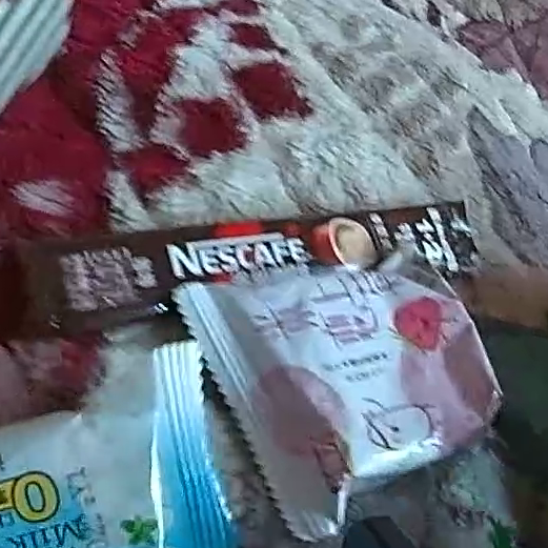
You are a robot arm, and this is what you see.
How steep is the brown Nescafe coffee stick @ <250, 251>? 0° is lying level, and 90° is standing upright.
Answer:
0°
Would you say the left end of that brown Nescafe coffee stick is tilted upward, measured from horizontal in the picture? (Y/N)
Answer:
N
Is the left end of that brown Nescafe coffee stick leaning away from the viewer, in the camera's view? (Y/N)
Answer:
N
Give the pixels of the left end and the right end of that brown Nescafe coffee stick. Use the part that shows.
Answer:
<28, 292> and <470, 214>
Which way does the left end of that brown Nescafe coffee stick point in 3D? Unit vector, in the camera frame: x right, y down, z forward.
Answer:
(-0.84, 0.17, -0.51)
